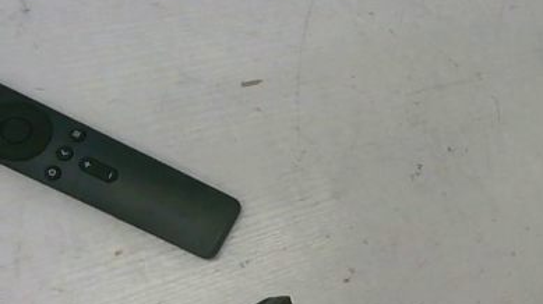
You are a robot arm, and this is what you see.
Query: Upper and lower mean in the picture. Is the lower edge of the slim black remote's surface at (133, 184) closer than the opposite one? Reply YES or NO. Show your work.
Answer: Normal (right, down, forward): (-0.02, -0.31, -0.95)
Result: YES
